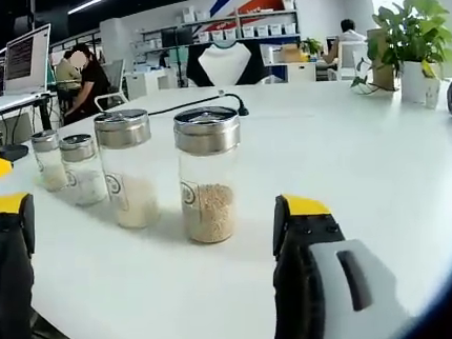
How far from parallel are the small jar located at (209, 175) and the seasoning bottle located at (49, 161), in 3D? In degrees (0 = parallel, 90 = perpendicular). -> 0 degrees.
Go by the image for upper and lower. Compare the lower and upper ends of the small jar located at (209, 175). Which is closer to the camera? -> The upper end.
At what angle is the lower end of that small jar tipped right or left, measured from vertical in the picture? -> 1 degree right.
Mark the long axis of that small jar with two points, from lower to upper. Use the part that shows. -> (209, 242) and (206, 107)
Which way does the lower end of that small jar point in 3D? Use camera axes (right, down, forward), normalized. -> [0.02, 0.88, 0.47]
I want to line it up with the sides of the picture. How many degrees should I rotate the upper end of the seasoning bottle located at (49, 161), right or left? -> Turn it 15 degrees right.
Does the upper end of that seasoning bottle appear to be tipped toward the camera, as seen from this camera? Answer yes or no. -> Yes.
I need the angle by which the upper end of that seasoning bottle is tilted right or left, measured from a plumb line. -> 1 degree right.
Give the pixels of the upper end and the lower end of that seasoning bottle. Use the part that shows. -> (42, 131) and (58, 190)
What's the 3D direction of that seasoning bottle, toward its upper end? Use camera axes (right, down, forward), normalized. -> [-0.02, -0.88, -0.47]
